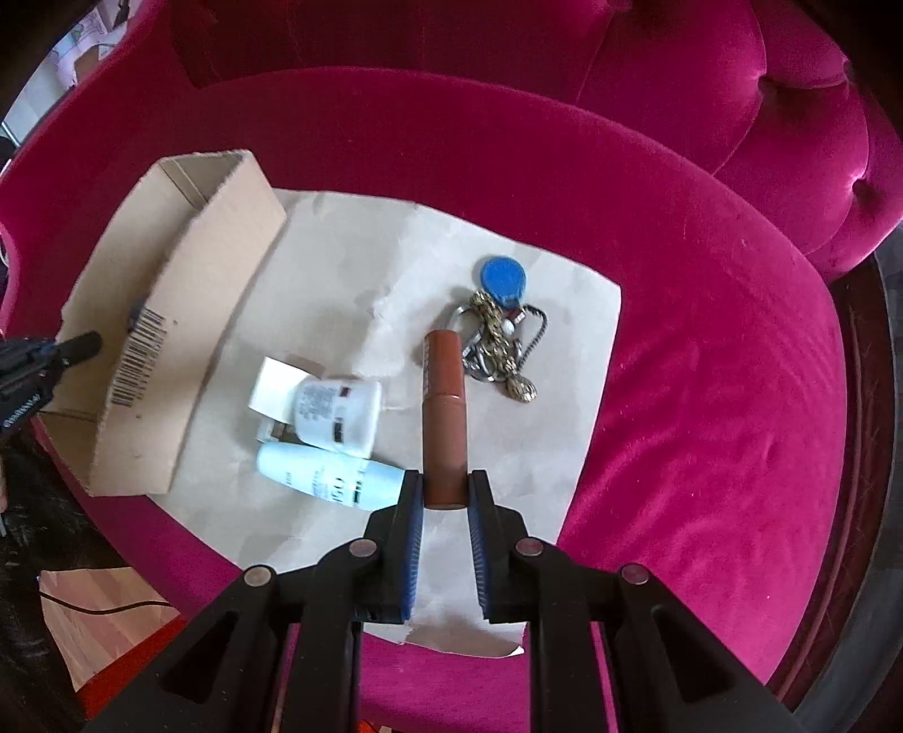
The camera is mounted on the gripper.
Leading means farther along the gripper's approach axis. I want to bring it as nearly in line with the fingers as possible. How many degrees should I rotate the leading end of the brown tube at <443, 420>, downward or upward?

turn it down by 54 degrees

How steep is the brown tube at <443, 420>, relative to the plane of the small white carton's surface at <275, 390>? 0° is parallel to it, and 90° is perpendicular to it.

14 degrees

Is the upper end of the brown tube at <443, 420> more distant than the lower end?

yes

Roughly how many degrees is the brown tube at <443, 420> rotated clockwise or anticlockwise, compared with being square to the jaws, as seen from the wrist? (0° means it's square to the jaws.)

anticlockwise by 2 degrees

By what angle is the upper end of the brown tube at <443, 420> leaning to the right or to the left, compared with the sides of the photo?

left by 2 degrees

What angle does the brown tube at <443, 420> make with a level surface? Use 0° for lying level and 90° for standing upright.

11 degrees

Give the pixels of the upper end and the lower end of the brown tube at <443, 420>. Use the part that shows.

<440, 330> and <445, 510>

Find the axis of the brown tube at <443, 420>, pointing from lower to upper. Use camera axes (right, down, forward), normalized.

x=-0.04, y=-0.90, z=0.43

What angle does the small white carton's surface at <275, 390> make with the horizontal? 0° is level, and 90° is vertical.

3 degrees

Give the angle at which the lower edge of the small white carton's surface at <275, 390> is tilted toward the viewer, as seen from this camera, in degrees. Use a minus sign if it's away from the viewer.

9

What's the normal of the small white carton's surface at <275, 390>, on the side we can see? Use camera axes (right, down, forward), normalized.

x=0.03, y=-0.20, z=-0.98

